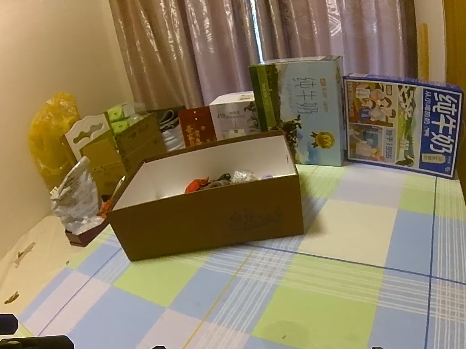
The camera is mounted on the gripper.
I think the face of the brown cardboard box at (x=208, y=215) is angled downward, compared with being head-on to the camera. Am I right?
Yes
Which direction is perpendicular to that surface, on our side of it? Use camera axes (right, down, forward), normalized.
(-0.04, 0.43, -0.90)
